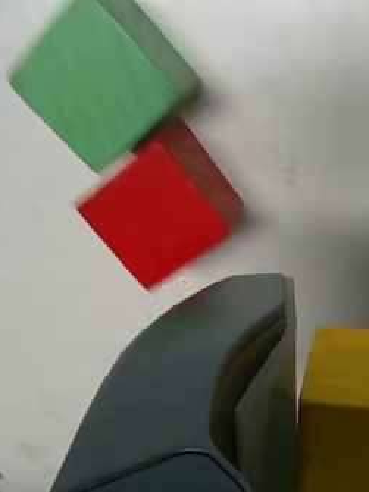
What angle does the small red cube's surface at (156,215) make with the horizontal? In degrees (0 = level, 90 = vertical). 2 degrees
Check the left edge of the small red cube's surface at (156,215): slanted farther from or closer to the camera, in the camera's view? farther
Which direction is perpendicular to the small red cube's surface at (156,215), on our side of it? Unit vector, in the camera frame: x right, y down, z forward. [-0.20, 0.30, -0.93]
